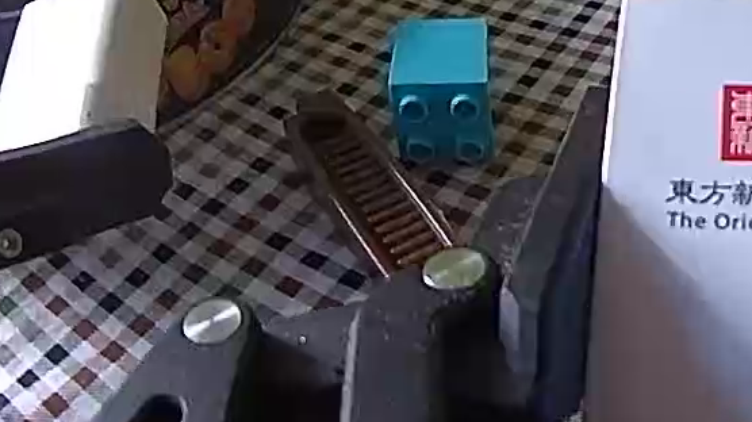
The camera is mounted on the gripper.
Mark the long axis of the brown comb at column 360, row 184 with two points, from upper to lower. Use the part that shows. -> column 299, row 98 and column 424, row 268
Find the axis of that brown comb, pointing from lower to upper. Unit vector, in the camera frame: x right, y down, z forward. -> x=-0.43, y=-0.57, z=0.70
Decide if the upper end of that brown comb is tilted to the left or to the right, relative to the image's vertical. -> to the left
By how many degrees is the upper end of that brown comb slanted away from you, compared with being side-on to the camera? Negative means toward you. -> 48
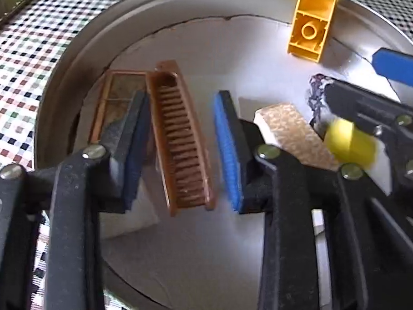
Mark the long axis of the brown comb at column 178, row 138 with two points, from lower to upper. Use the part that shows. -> column 195, row 213 and column 162, row 61
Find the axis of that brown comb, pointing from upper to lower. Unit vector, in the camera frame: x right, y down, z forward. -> x=0.24, y=0.87, z=-0.44
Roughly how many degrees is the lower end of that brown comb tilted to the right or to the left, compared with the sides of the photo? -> 12° to the right
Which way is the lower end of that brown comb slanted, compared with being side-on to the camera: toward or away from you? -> toward me
